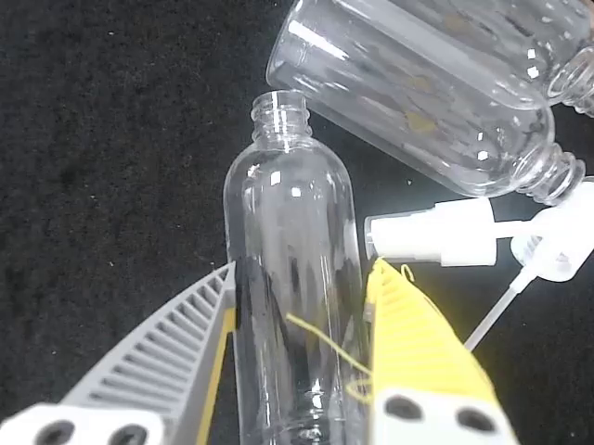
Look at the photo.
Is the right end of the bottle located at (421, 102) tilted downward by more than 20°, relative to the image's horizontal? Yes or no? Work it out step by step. Ends: right (572, 190); left (284, 23)
Result: yes
